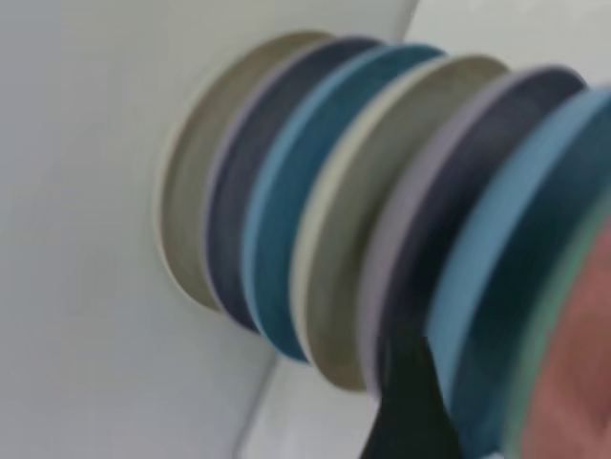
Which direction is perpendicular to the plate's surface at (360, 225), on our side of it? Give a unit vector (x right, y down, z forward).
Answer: [0.71, 0.28, -0.65]
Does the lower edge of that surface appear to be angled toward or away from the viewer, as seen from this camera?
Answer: away from the viewer
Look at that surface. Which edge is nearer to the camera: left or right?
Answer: the left edge
